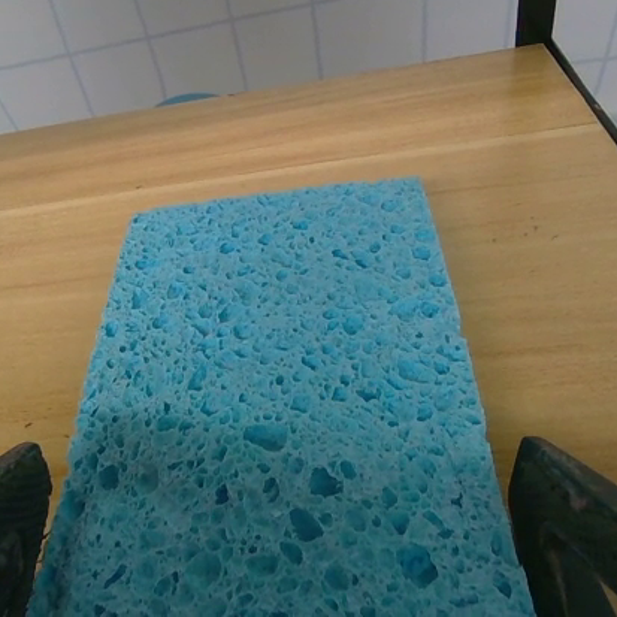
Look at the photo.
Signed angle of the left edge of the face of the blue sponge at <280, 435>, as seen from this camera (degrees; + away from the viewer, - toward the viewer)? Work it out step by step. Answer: Normal (right, down, forward): [-0.08, -0.67, -0.74]
Result: 8
